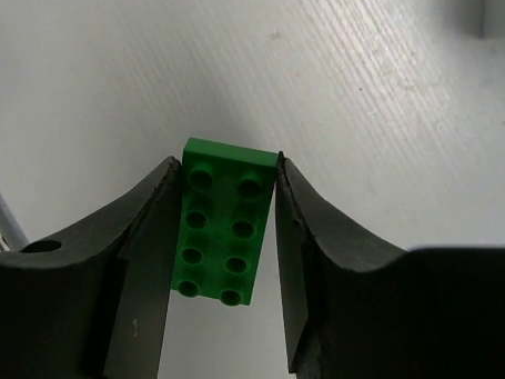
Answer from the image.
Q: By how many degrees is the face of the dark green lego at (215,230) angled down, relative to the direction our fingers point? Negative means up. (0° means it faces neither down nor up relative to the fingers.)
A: -28
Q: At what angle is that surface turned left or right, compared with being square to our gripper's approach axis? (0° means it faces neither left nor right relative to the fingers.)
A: left by 3 degrees
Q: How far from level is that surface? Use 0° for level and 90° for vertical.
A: 17 degrees
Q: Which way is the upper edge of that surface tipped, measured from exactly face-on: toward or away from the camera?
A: toward the camera
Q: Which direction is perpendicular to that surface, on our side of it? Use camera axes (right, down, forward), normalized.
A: x=-0.04, y=0.53, z=-0.85
